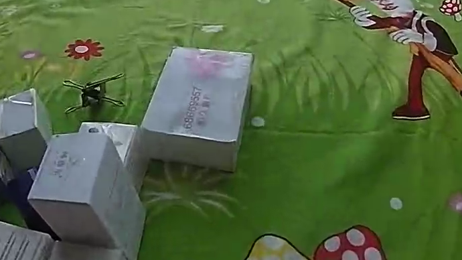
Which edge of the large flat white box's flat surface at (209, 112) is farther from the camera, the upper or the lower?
the upper edge
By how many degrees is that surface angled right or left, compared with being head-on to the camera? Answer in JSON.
{"direction": "left", "degrees": 4}
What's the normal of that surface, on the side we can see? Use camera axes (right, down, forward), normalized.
(0.00, -0.62, -0.79)
